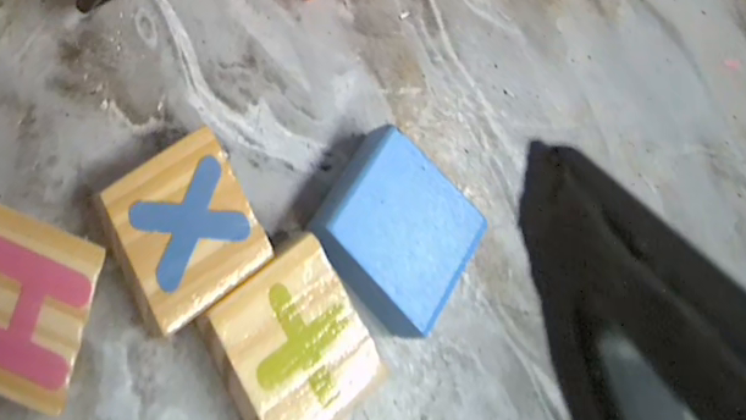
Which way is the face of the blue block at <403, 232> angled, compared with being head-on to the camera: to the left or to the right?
right

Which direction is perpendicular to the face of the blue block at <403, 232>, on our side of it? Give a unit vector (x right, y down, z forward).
x=0.42, y=-0.12, z=-0.90

